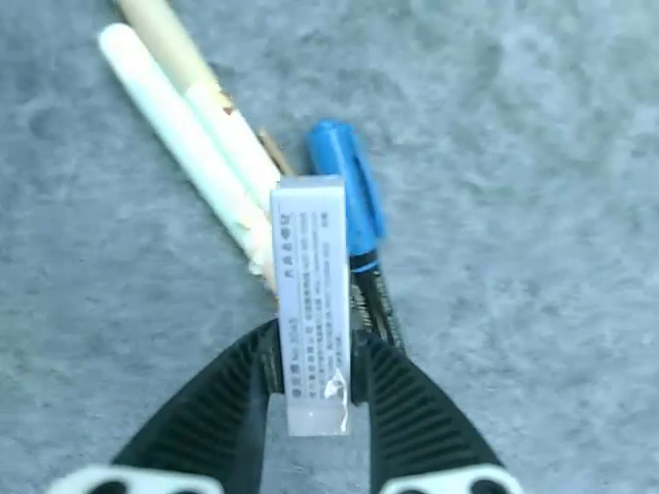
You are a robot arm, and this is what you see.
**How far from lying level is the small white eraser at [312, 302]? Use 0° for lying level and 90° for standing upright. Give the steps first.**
Ends: upper [305, 176]; lower [320, 436]
Axis, lower to upper (right, down, forward): x=-0.04, y=-0.94, z=-0.35
Up: x=-0.05, y=0.31, z=-0.95
Result: 3°

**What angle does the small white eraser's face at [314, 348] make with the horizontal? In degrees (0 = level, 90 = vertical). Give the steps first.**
Normal (right, down, forward): x=0.02, y=0.33, z=-0.94
Up: x=-0.05, y=0.31, z=-0.95
Result: 4°

